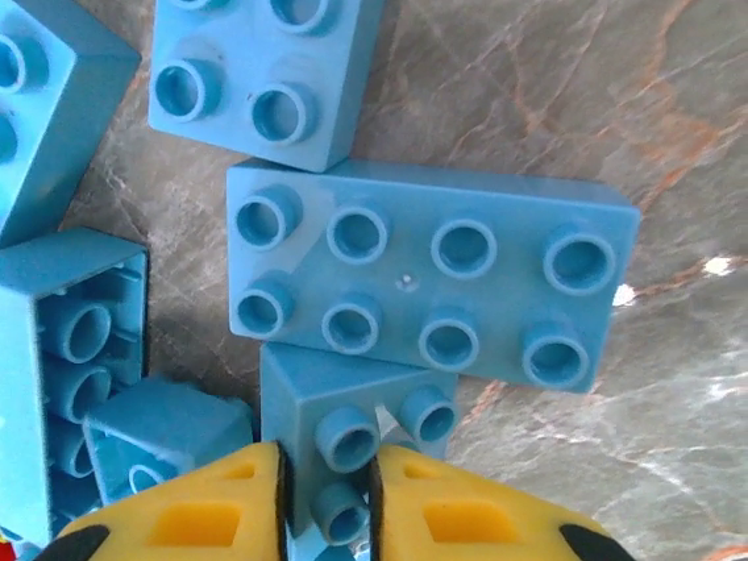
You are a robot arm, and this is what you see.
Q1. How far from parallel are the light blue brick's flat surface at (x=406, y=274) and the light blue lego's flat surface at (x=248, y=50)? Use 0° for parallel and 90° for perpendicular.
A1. 3°

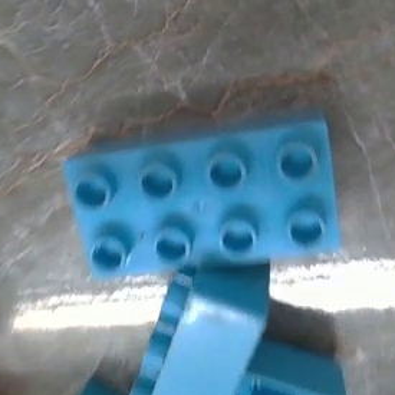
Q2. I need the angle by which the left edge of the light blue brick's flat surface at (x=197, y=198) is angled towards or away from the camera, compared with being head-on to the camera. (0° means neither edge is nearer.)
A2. 9° away

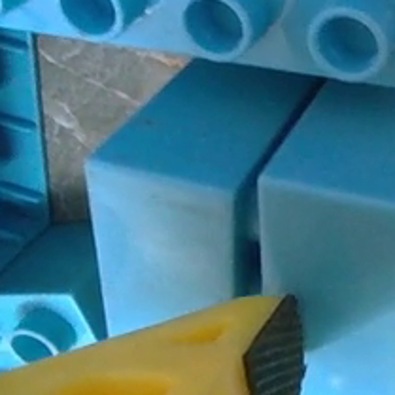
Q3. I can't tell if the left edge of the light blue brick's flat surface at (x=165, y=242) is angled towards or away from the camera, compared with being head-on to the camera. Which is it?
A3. Away

